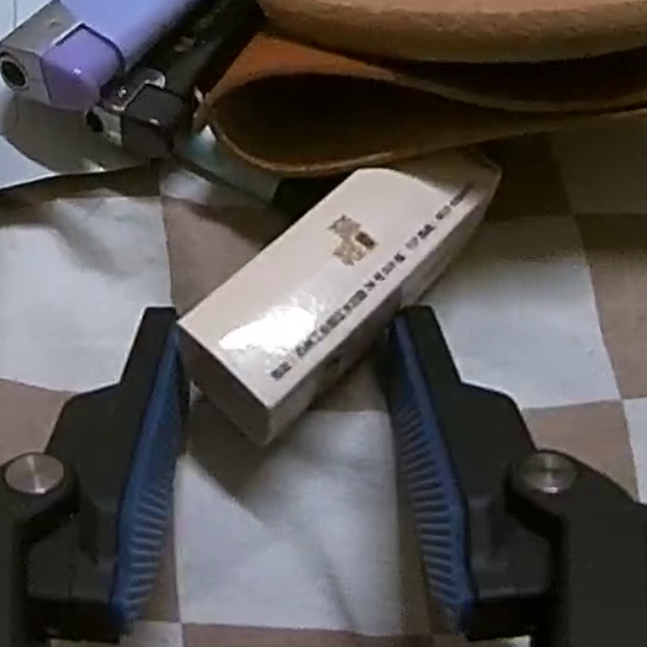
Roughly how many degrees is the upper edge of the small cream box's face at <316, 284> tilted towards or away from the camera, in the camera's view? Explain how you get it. Normal (right, down, forward): [0.11, -0.42, -0.90]
Result: 28° away from the camera
